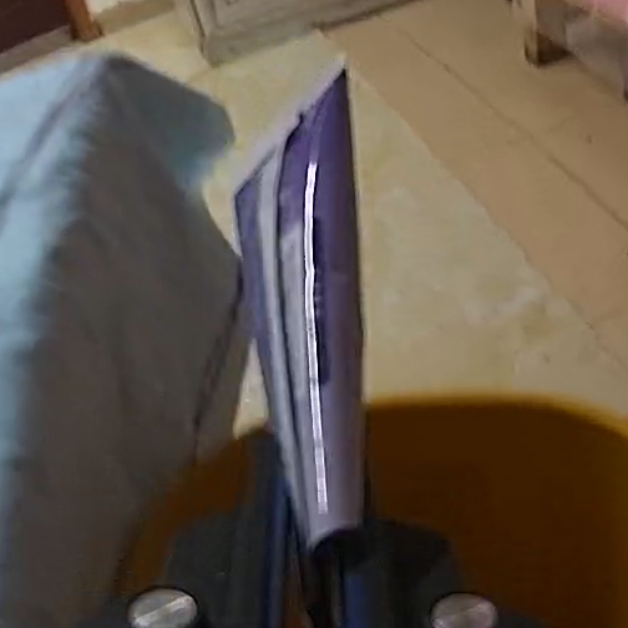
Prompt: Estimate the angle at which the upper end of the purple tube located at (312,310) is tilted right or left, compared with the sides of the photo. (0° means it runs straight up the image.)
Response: left by 2 degrees

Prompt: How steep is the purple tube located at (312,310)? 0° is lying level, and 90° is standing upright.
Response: 10 degrees

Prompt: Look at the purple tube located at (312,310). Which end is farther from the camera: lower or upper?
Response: upper

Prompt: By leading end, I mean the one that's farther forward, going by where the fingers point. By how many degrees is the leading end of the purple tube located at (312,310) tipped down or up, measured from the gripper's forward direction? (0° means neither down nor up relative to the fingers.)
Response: up by 38 degrees

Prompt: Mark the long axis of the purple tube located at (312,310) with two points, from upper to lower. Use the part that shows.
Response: (302,70) and (322,549)

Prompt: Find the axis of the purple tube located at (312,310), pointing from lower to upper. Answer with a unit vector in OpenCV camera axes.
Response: (-0.04, -0.82, 0.58)

